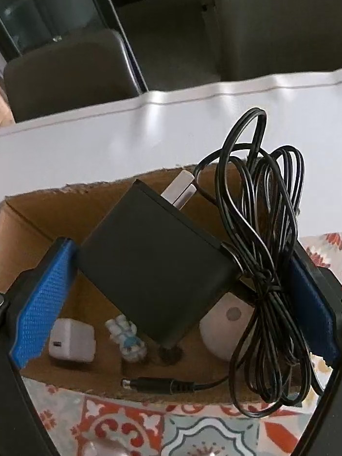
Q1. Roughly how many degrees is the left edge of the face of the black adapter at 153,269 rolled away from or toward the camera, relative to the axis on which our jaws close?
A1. 14° away

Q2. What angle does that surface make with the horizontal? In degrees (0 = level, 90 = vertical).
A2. 20°

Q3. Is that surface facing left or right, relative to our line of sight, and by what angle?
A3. 17° left

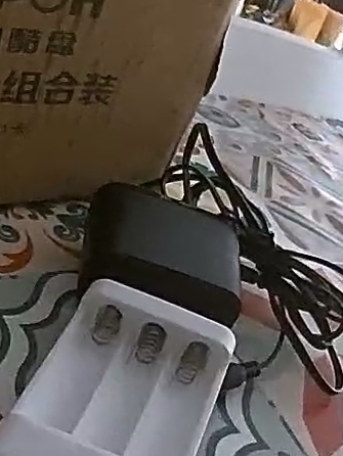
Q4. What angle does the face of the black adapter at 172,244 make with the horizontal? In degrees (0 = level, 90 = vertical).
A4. 5°

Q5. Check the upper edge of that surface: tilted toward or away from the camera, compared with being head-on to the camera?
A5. away

